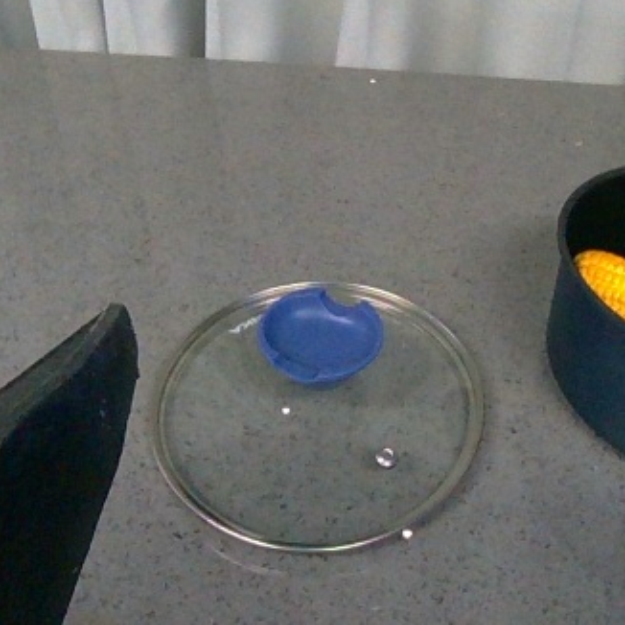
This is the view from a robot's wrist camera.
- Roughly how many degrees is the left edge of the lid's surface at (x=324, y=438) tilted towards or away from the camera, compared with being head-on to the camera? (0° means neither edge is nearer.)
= 0°
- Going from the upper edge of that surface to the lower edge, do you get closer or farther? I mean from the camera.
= closer
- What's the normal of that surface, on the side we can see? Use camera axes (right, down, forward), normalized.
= x=-0.01, y=-0.74, z=-0.68
